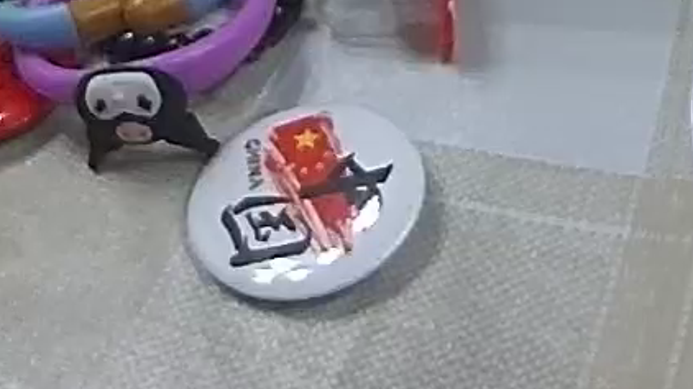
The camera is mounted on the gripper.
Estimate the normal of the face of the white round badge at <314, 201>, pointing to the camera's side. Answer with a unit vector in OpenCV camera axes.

(-0.21, -0.56, -0.80)

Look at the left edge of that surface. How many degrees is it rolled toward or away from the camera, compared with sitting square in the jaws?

away from the camera by 15 deg

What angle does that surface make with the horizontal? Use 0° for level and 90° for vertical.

4 deg

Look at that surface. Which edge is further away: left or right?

the left edge

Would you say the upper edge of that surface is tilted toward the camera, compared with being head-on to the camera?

no

